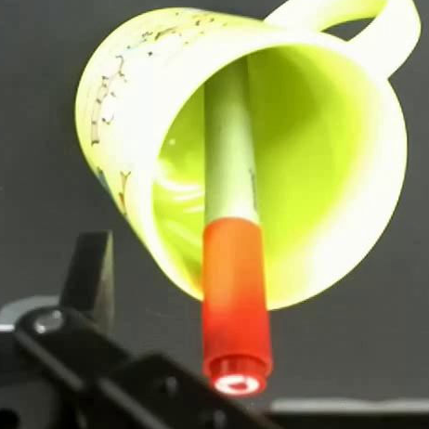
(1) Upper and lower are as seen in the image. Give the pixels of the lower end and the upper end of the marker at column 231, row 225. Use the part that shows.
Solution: column 238, row 395 and column 223, row 60
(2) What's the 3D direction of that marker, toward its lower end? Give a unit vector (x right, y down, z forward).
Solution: (0.02, 0.77, -0.63)
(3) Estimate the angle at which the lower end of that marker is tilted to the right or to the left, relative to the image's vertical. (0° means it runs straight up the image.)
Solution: Right by 2°.
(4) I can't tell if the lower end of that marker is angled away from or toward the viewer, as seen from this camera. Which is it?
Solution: Toward.
